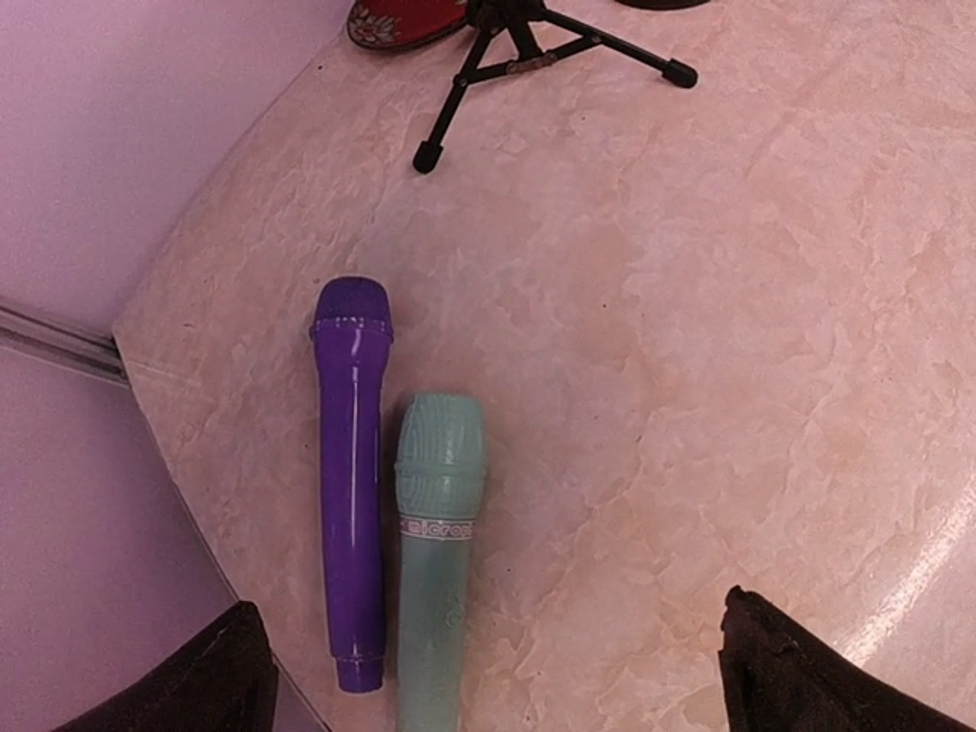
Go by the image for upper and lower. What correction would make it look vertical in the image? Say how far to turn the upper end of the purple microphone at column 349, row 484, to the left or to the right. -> Turn it to the right by 1 degree.
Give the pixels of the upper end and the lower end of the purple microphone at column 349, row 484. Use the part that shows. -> column 352, row 276 and column 359, row 691
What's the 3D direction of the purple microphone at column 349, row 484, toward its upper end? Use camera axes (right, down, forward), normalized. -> [-0.03, -0.98, 0.20]
